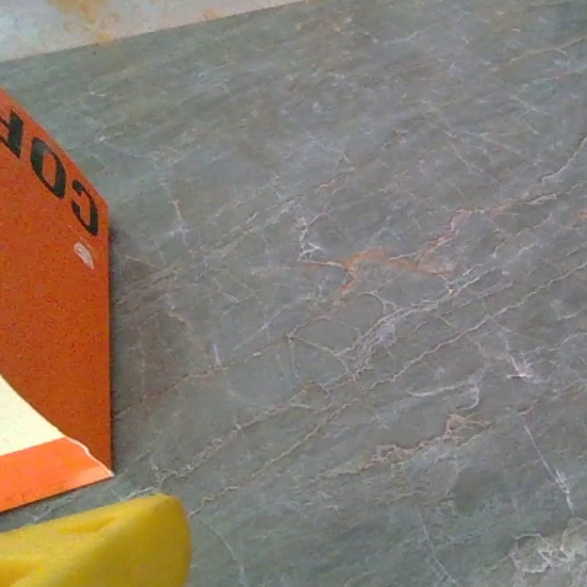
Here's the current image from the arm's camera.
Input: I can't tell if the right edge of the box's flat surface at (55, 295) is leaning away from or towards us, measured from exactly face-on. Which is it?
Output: away from us
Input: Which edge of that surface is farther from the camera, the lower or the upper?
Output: the upper edge
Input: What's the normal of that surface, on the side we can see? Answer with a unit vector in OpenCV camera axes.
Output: x=0.93, y=-0.35, z=-0.10
